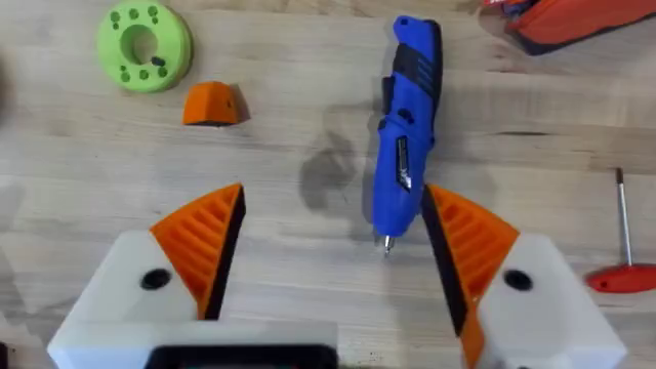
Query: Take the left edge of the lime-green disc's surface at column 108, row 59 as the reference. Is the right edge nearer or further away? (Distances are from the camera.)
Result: Nearer
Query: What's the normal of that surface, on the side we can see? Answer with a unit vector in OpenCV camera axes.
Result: (-0.08, 0.14, -0.99)
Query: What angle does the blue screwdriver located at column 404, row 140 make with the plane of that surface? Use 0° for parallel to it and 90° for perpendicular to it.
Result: 3 degrees
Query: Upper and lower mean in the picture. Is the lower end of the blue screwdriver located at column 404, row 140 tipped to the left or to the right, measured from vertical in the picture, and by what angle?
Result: 9 degrees left
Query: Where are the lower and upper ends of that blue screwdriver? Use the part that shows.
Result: column 386, row 254 and column 424, row 17
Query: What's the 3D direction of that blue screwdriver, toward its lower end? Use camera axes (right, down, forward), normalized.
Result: (-0.14, 0.98, 0.10)
